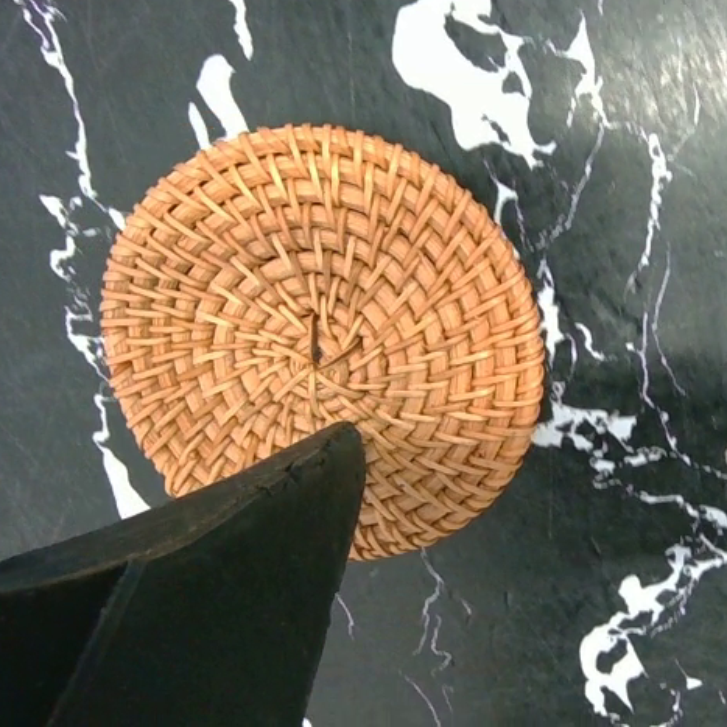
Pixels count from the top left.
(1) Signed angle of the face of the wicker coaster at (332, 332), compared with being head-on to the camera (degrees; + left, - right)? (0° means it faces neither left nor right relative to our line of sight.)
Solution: 21
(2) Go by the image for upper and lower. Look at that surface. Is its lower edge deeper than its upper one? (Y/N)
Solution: Y
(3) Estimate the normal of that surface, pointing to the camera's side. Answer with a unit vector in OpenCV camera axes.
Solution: [-0.31, 0.23, -0.92]
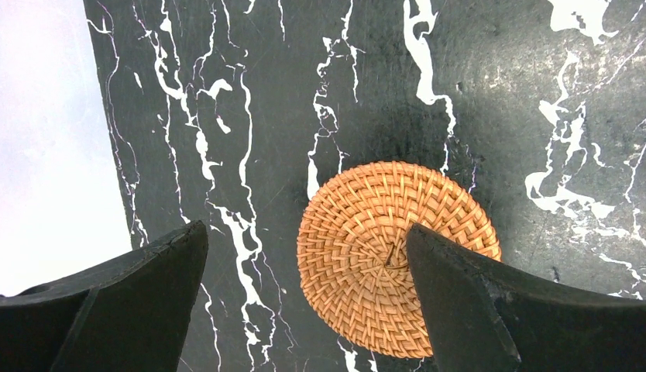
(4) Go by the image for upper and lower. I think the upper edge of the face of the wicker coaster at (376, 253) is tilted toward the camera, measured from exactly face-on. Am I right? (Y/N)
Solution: Y
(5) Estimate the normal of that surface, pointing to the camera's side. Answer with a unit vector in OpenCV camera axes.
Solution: [-0.37, 0.18, -0.91]
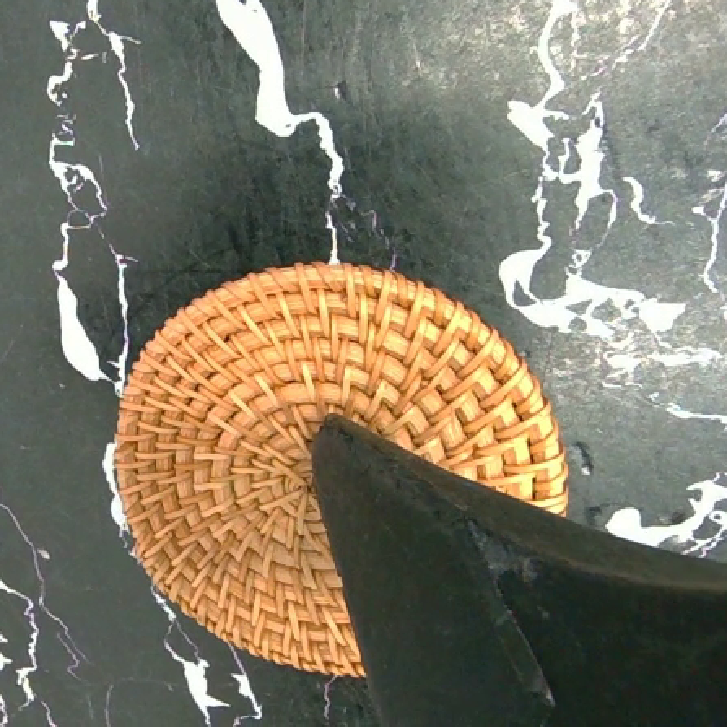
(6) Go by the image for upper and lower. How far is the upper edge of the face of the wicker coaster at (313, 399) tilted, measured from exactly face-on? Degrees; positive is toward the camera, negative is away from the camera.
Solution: 20
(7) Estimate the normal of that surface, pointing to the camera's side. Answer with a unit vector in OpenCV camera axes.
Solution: [-0.01, 0.30, -0.95]
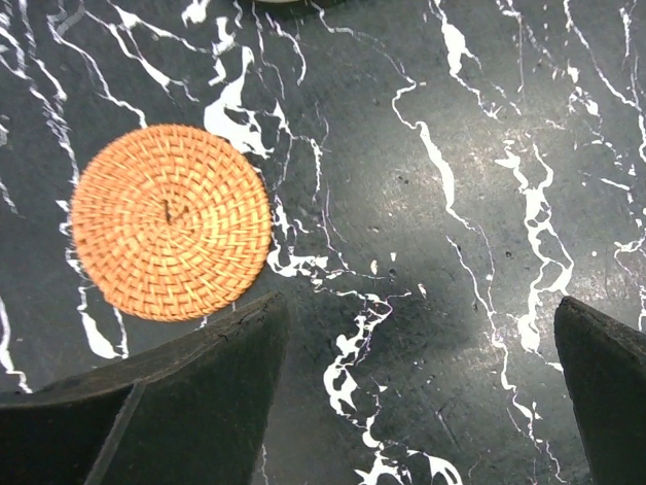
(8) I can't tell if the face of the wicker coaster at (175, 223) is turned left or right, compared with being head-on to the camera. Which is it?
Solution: left
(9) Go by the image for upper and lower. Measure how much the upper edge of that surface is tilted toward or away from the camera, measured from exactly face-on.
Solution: 4° away from the camera
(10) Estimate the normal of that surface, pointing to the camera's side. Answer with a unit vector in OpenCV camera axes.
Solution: [-0.17, -0.03, -0.99]
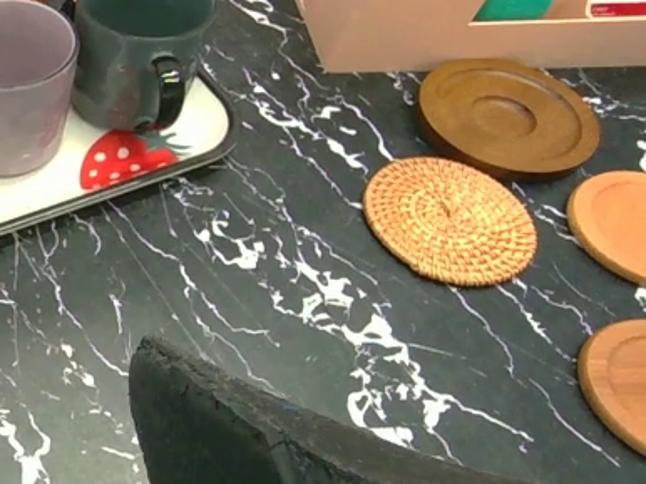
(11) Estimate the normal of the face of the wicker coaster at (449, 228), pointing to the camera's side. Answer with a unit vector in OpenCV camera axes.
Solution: [0.34, -0.58, -0.74]
